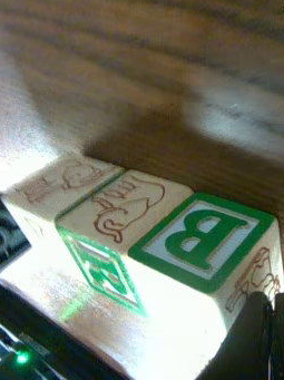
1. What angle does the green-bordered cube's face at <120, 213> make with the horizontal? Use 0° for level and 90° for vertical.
88°.
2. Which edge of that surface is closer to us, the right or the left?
The right edge.
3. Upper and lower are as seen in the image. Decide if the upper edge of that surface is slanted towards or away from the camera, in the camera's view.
Away from the camera.
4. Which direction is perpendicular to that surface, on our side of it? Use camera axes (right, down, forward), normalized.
x=-0.28, y=-0.78, z=-0.55
